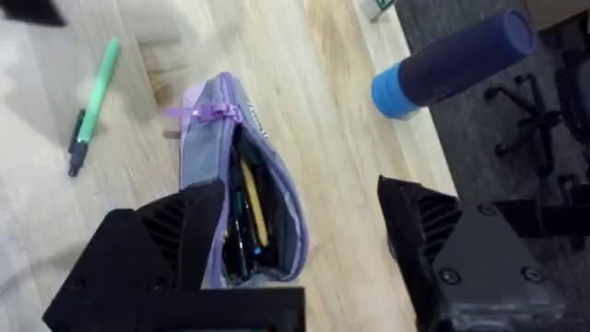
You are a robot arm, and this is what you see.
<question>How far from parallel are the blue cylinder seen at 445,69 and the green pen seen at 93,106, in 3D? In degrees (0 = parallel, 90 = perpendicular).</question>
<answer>88 degrees</answer>
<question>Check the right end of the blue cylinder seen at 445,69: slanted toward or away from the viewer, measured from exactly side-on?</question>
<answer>toward</answer>
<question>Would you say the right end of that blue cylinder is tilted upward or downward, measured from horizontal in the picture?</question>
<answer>up</answer>
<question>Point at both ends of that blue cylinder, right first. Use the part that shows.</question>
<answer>531,28 and 375,103</answer>
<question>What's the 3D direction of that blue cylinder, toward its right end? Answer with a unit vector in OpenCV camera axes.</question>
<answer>(0.52, -0.19, -0.83)</answer>
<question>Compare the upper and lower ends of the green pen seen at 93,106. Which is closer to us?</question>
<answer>the lower end</answer>
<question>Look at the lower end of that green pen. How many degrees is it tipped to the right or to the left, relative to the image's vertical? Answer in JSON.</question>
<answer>{"direction": "left", "degrees": 20}</answer>
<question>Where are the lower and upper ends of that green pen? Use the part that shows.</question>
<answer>68,175 and 117,38</answer>
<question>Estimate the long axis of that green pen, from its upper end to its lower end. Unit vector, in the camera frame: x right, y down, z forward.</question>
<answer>(-0.15, 0.95, -0.27)</answer>
